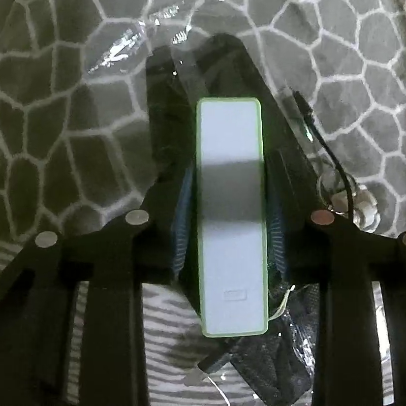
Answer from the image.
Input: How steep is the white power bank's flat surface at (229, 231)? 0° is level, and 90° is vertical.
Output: 9°.
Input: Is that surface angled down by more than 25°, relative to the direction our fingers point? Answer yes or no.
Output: No.
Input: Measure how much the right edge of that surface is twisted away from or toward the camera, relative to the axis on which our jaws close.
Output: Toward by 1°.
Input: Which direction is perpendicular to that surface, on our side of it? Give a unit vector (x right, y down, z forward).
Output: [-0.08, 0.01, -1.00]
